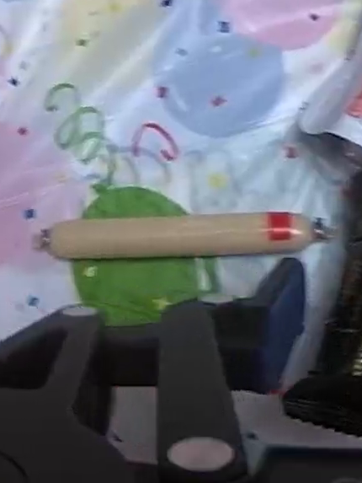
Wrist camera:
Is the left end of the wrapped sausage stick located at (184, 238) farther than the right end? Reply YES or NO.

YES

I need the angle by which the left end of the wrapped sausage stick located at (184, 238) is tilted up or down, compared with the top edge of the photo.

down by 2°

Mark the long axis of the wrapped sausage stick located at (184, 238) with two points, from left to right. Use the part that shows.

(40, 241) and (329, 231)

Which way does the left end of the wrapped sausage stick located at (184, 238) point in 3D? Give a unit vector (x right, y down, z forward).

(-0.98, 0.05, 0.17)

